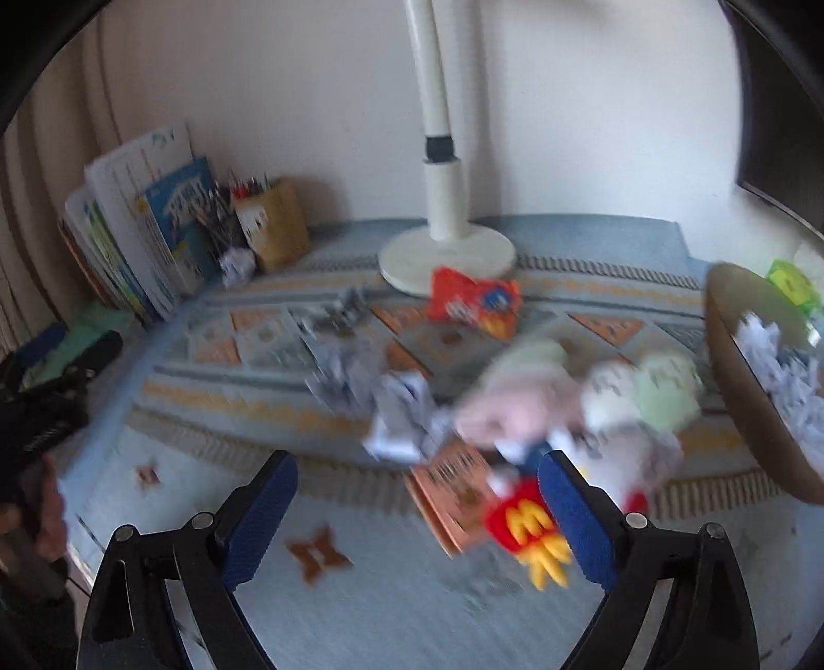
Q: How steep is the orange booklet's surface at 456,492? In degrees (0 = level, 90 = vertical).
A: 1°
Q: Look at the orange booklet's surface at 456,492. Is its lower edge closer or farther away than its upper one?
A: Closer
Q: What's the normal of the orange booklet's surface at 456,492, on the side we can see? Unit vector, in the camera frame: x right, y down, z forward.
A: (-0.14, -0.72, -0.68)
